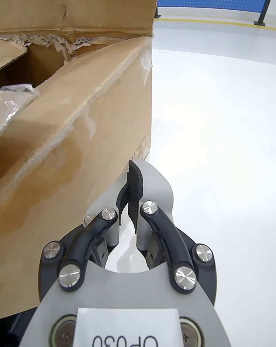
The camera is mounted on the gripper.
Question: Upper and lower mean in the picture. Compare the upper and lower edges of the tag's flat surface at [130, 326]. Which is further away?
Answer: The upper edge.

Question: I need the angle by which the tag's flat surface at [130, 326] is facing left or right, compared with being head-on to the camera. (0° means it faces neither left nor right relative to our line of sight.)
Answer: 1° right.

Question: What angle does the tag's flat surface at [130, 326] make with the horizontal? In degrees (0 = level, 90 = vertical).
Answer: 27°.

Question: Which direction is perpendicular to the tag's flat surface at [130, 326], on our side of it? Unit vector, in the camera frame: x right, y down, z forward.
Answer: x=0.03, y=-0.83, z=-0.56

